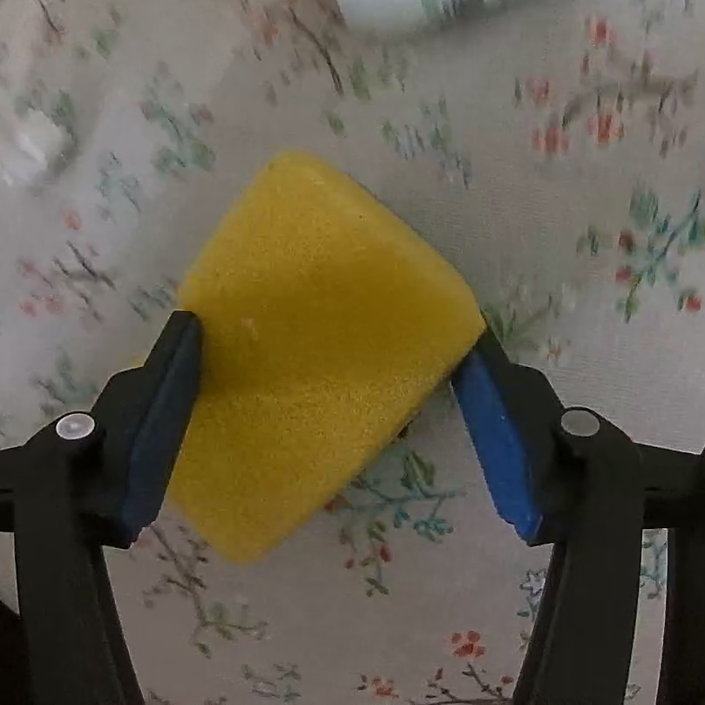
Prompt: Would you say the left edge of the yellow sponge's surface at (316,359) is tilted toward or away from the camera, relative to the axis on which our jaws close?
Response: away

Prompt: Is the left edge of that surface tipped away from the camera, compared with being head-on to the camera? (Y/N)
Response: Y

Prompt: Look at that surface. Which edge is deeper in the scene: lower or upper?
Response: lower

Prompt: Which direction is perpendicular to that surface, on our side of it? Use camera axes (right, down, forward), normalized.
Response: x=-0.23, y=0.18, z=-0.96

